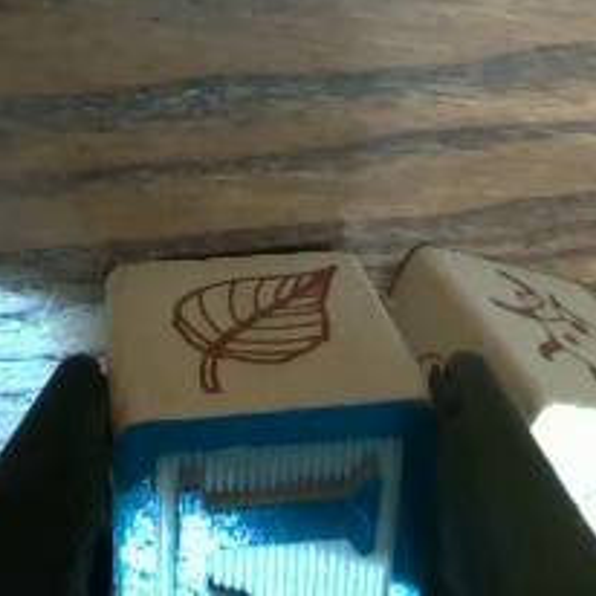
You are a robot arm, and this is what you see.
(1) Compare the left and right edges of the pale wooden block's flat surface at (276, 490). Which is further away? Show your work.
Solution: Normal (right, down, forward): (0.20, 0.41, -0.89)
Result: Right
